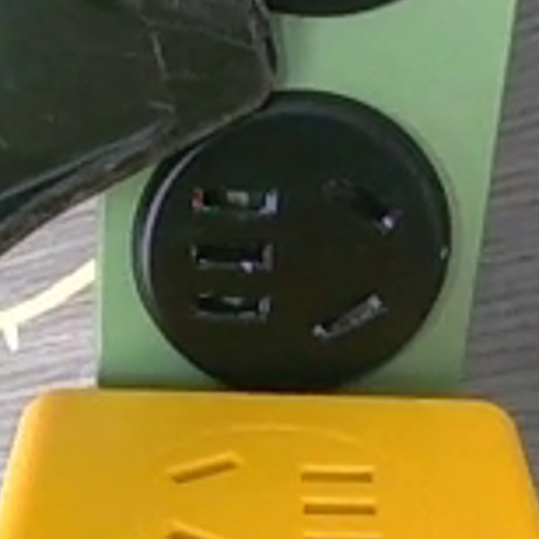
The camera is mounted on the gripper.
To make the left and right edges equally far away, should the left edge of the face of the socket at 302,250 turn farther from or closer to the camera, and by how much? turn it farther from the camera by 2°
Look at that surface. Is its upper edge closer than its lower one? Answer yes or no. yes
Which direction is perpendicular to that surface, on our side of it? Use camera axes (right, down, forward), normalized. [0.02, 0.36, -0.93]
